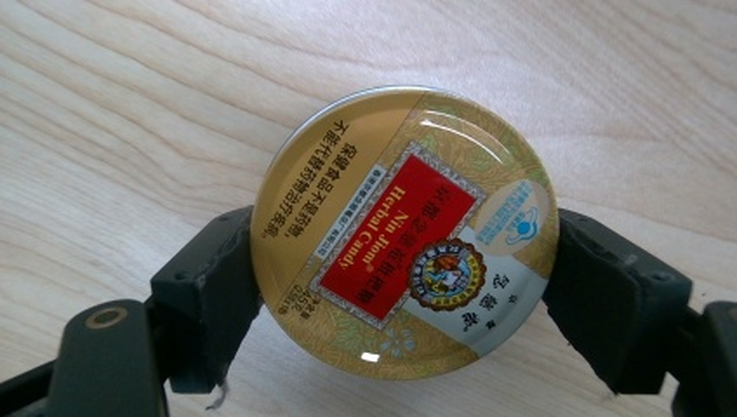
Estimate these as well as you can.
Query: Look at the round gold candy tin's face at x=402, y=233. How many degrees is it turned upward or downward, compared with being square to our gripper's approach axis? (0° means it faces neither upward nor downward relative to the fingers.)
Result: 6° up
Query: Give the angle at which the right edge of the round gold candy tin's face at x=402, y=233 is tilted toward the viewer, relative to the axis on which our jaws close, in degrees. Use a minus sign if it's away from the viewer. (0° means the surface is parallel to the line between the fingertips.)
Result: 1
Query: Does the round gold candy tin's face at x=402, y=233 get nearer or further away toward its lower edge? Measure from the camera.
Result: Further away
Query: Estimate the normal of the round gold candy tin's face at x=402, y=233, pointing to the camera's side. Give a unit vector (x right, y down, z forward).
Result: (-0.01, 0.21, -0.98)
